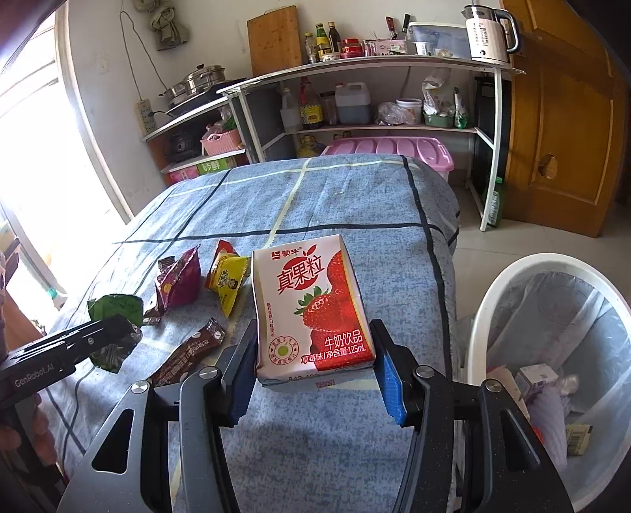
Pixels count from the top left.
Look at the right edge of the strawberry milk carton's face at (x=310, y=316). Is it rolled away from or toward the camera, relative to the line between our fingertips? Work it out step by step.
Normal (right, down, forward): [-0.17, -0.59, -0.78]
Line between the fingertips: [1.00, 0.00, 0.01]
Result: Toward the camera.
